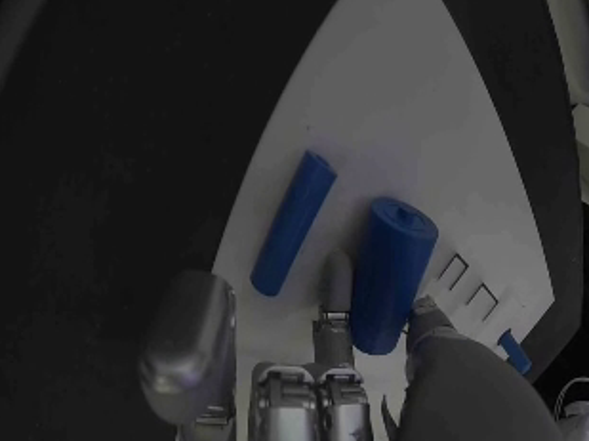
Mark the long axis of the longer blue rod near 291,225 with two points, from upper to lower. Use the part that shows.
323,158 and 262,294
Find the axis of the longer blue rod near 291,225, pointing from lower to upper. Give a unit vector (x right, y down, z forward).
(0.47, -0.84, -0.26)
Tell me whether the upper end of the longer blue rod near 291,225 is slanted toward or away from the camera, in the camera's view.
Toward
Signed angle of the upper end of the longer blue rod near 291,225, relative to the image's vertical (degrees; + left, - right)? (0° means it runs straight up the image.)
-24
